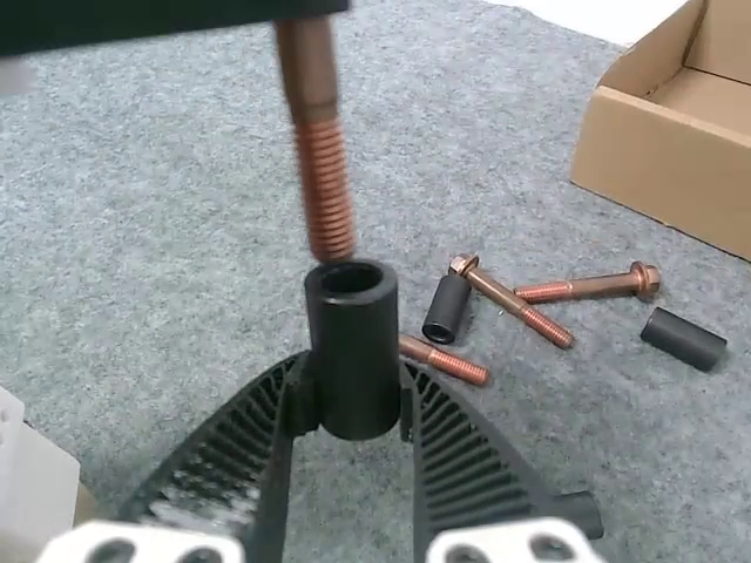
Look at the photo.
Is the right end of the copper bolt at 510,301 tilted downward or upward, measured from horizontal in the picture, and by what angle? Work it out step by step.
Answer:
Ends: right 571,346; left 453,258
Result: Down by 37°.
